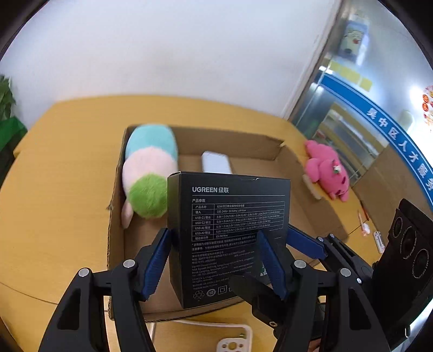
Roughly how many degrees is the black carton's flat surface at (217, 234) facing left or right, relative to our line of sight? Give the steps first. Normal (right, down, forward): x=0.45, y=0.00, z=-0.89
Result: Right by 29°.
